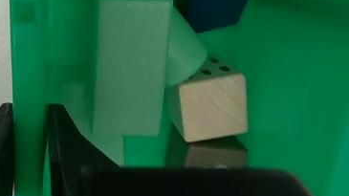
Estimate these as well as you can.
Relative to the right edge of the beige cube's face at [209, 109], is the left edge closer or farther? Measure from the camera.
Closer.

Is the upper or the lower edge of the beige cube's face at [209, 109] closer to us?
The upper edge.

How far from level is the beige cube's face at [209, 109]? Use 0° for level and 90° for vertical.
14°.

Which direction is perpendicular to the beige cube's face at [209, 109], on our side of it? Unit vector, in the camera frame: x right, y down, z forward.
x=0.33, y=0.37, z=-0.87

